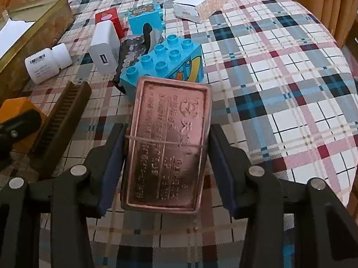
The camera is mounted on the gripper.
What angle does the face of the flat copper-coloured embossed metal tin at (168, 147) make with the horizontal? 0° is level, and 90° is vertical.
35°
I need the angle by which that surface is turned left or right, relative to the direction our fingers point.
right by 3°
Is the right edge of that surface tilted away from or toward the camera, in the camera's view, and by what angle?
away by 4°
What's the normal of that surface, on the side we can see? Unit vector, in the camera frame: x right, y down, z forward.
[0.11, -0.05, -0.99]
